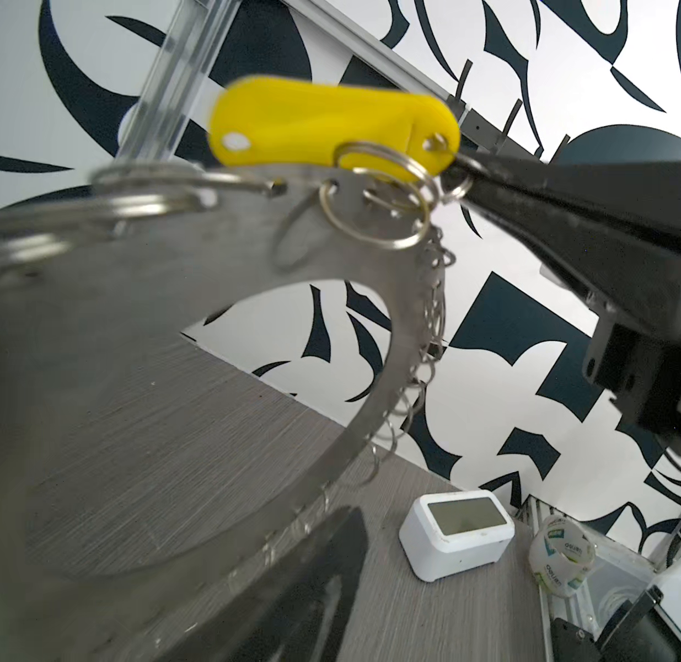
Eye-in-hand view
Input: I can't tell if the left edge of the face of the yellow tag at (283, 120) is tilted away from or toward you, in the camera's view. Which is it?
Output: Away from me
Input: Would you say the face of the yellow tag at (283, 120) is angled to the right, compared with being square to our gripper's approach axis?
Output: Yes
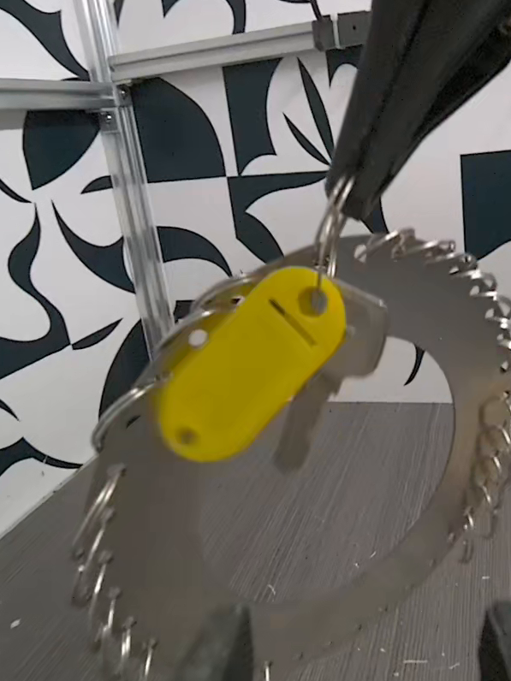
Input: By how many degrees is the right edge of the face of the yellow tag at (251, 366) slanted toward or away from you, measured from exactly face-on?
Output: Toward me by 4 degrees
